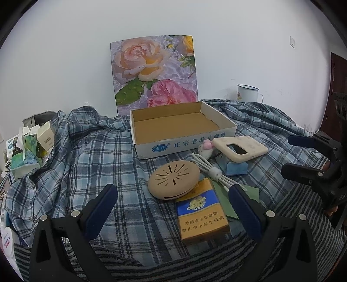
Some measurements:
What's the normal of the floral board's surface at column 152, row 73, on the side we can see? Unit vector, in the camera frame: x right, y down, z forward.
x=0.21, y=0.34, z=-0.92
